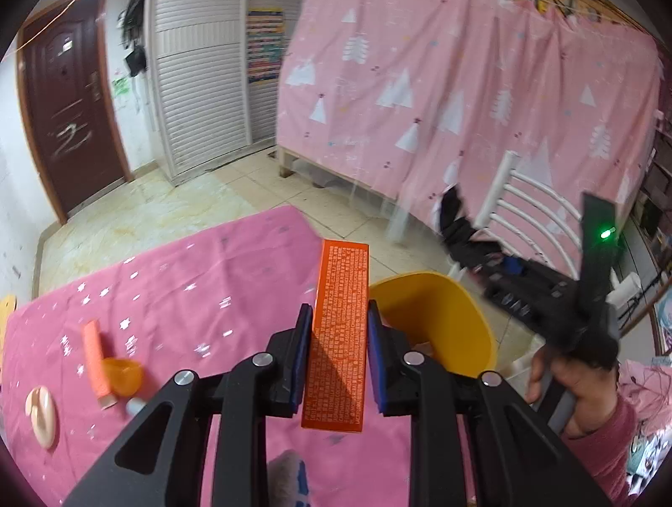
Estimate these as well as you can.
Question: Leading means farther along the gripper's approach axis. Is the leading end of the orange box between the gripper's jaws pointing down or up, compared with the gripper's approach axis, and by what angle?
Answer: Up by 36 degrees.

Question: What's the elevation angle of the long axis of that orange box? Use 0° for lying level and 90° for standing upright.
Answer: 7 degrees.

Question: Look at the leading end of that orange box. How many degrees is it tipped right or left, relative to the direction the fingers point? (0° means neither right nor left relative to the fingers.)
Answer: Right by 6 degrees.

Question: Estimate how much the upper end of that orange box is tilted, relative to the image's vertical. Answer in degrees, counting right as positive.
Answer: 5

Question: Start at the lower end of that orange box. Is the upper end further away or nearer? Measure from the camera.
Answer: Further away.

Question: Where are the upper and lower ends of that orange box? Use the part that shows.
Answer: [347, 241] and [331, 431]

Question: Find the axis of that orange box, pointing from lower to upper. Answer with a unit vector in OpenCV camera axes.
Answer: [0.08, -0.80, 0.60]

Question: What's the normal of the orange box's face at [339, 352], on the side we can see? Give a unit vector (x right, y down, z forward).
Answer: [0.00, -0.60, -0.80]

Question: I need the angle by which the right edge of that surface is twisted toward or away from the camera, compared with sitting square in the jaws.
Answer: Toward the camera by 1 degree.

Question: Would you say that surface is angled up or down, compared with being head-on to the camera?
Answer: Up.

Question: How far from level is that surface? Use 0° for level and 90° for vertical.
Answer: 8 degrees.

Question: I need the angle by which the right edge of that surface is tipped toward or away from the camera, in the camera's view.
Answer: 0 degrees.

